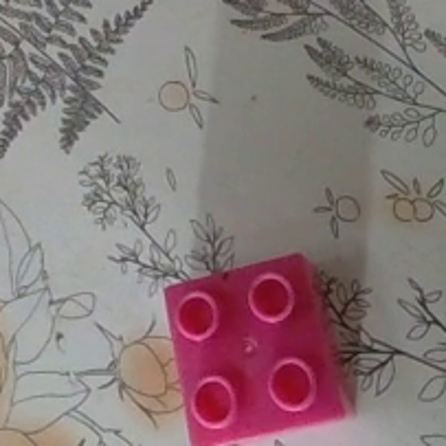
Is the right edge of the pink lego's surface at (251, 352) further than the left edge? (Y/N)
N
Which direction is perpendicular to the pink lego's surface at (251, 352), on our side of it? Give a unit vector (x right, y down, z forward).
[-0.22, -0.18, -0.96]
